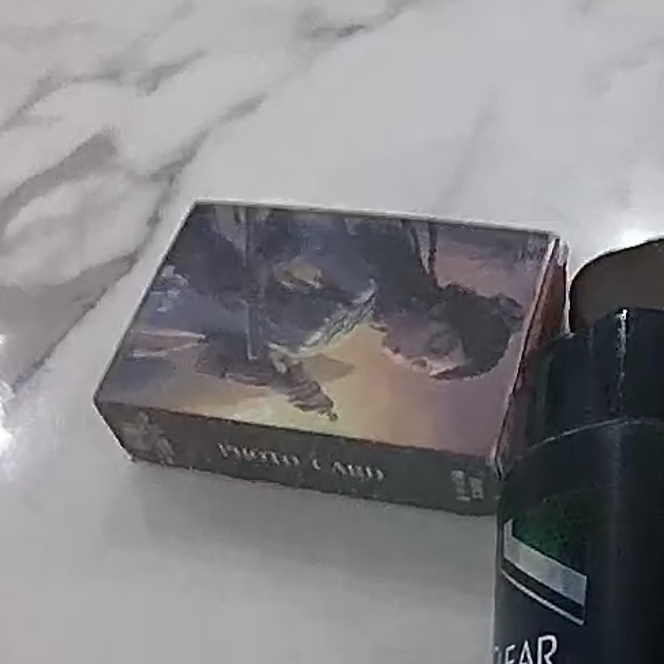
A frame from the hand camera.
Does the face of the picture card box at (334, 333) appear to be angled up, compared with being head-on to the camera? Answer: Yes
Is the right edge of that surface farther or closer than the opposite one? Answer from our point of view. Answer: Closer
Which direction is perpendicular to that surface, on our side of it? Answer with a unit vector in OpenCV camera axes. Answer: [-0.21, -0.61, -0.77]
